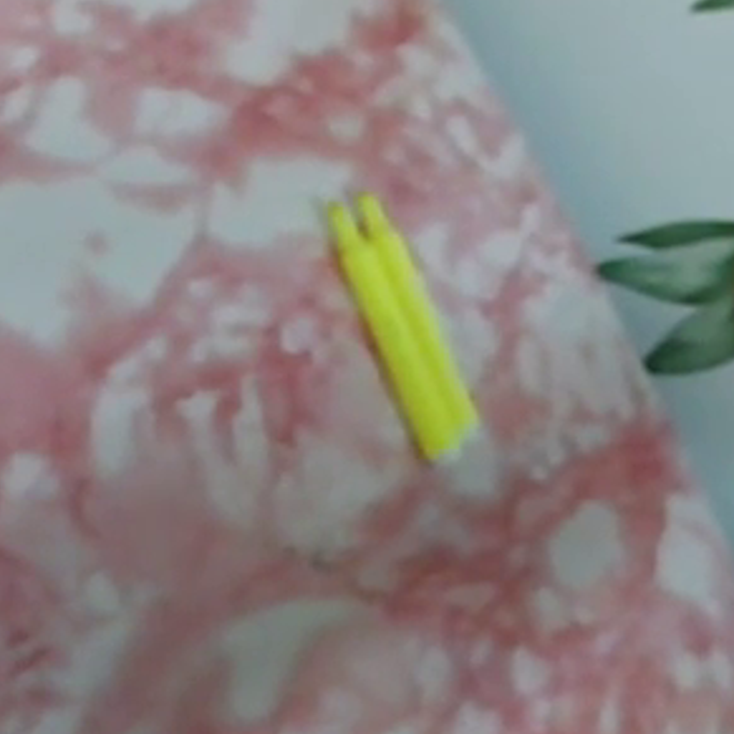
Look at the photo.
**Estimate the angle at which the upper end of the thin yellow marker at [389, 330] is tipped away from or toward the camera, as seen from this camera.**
9° away from the camera

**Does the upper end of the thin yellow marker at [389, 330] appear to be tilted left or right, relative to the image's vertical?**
Left

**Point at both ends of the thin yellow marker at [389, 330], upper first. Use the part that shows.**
[333, 205] and [443, 455]

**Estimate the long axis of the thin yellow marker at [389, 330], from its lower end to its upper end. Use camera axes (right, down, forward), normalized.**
x=-0.40, y=-0.91, z=0.13

